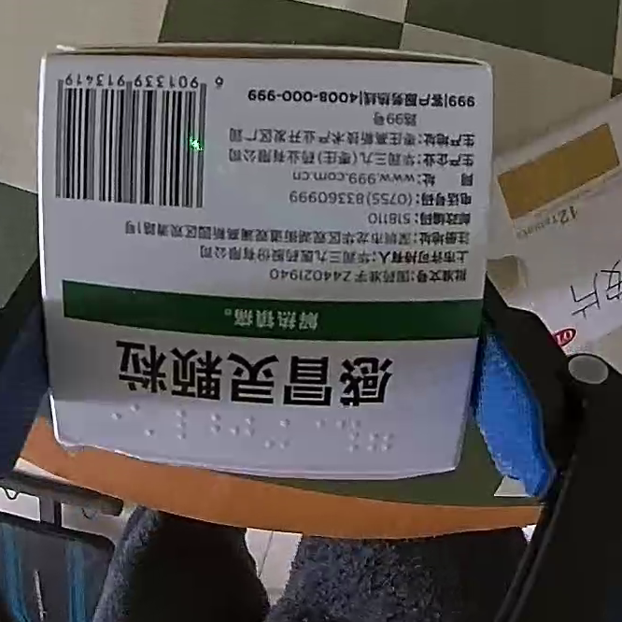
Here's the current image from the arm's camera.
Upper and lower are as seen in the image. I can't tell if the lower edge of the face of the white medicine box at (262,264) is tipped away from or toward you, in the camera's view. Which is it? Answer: away from me
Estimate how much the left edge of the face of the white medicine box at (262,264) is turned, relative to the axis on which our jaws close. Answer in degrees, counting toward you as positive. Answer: -5
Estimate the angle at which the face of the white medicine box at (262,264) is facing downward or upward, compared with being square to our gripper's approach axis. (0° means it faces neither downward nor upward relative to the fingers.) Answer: upward by 18 degrees
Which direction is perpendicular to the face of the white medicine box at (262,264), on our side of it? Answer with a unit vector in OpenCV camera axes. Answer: (0.02, 0.32, -0.95)
